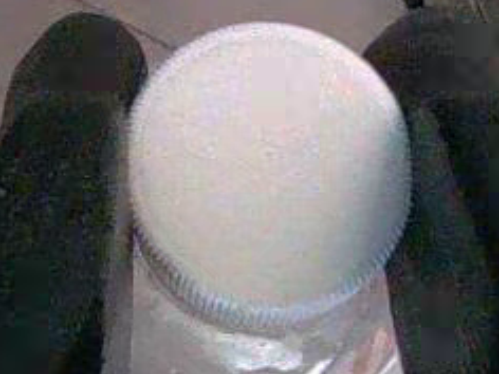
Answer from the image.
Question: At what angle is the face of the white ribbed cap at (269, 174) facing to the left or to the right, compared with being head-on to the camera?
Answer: to the right by 4 deg

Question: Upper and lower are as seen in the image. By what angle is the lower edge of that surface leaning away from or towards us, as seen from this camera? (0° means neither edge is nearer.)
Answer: towards us by 7 deg

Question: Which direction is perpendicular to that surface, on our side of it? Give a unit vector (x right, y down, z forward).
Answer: [0.05, -0.11, -0.99]

